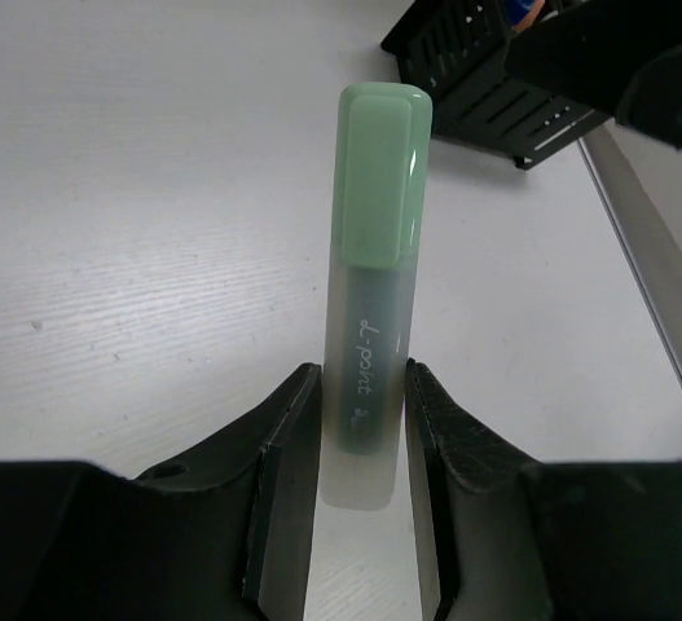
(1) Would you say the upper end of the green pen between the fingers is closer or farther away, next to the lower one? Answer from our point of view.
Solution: closer
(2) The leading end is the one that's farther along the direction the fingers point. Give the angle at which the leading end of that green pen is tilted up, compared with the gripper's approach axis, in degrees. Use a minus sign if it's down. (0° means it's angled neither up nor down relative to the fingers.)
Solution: 54
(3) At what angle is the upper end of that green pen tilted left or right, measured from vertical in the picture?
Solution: right by 4 degrees
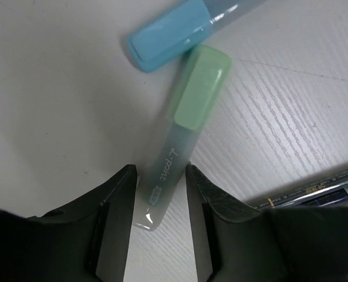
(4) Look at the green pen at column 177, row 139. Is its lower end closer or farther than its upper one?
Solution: farther
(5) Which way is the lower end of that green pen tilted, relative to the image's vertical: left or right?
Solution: left
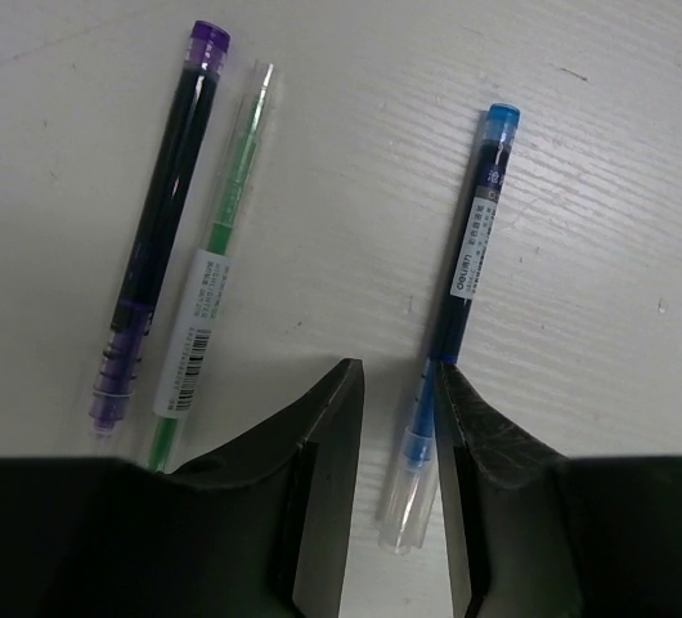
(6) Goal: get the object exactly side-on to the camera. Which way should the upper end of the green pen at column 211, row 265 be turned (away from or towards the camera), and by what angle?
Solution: turn it away from the camera by 4 degrees
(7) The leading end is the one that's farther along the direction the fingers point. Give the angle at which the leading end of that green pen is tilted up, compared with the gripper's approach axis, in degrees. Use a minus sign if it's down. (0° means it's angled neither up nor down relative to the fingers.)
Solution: 42
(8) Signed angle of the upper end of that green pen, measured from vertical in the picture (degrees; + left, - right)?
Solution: -15
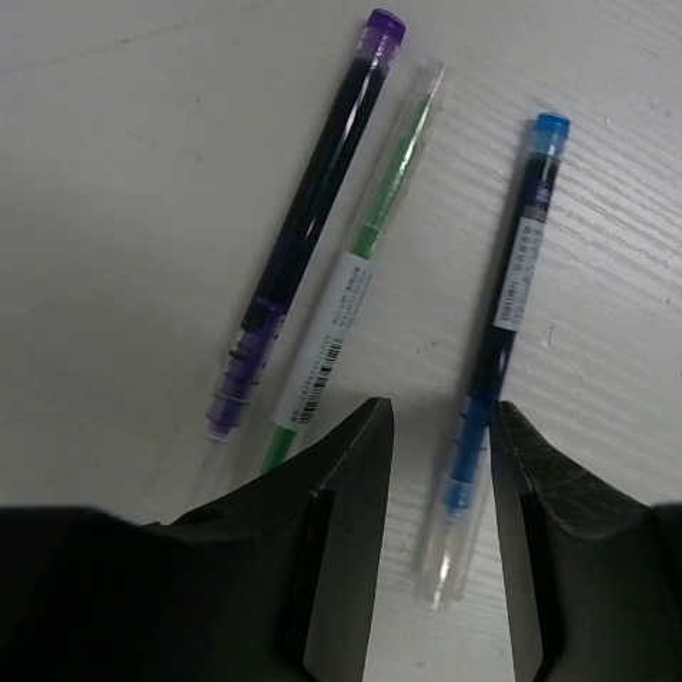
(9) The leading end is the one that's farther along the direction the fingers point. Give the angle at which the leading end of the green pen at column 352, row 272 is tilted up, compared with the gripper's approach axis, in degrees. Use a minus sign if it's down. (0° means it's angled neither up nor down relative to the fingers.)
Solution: 41
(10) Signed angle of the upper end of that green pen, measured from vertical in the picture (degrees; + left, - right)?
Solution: -22
